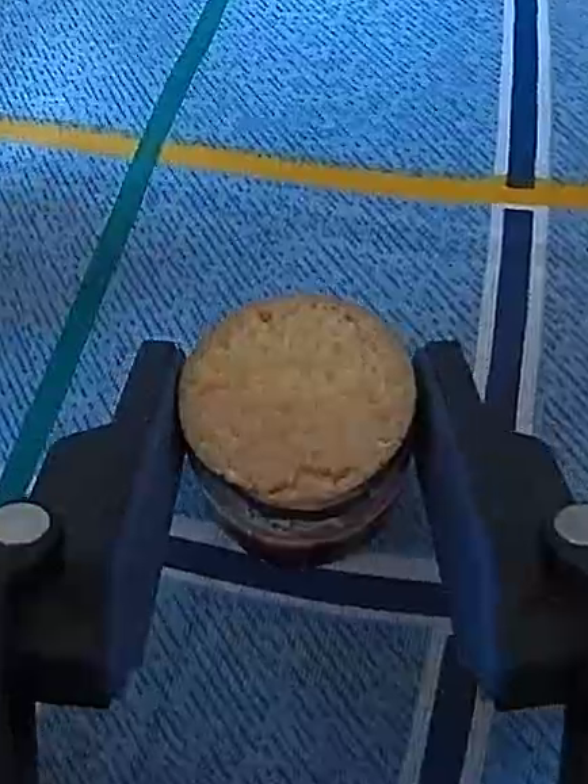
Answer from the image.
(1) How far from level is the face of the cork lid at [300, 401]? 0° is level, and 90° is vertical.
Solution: 2 degrees
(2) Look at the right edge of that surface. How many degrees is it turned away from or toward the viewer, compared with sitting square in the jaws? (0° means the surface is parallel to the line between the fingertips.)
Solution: 6 degrees toward the viewer
